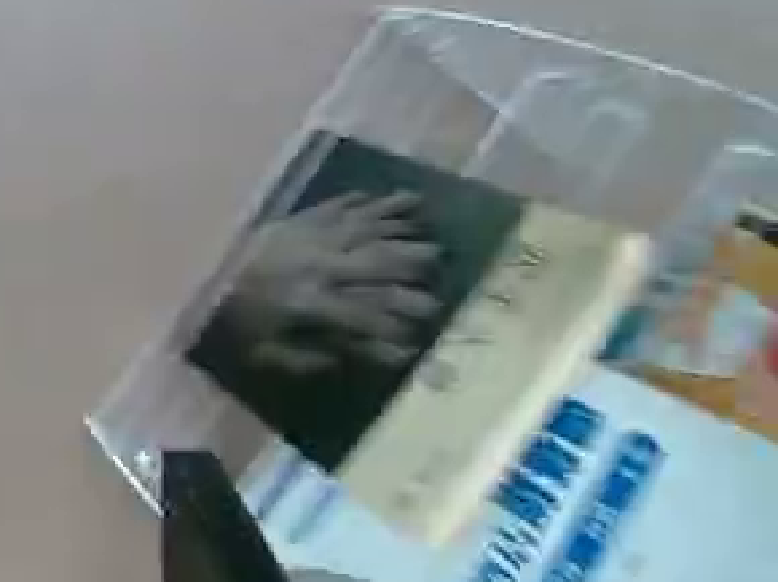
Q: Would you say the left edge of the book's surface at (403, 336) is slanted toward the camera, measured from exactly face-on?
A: no
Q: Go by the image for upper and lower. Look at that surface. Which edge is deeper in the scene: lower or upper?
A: upper
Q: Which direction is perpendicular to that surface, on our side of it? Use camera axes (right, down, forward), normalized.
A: x=-0.54, y=-0.47, z=-0.70
